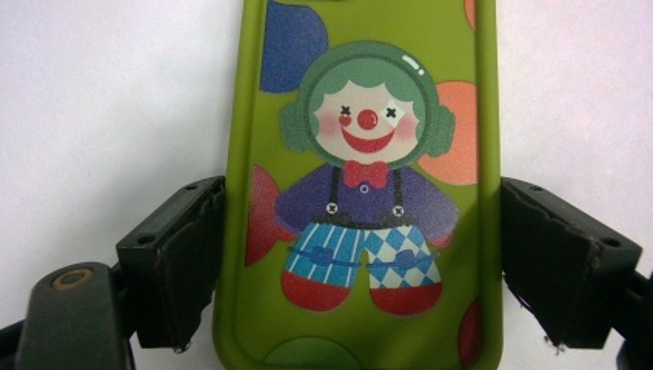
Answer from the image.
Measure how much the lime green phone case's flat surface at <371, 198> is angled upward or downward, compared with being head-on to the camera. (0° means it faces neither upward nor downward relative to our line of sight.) up by 6°
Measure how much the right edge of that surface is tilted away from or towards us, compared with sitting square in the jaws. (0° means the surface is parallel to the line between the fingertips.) towards by 1°
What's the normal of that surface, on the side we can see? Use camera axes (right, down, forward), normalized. (-0.02, -0.15, -0.99)
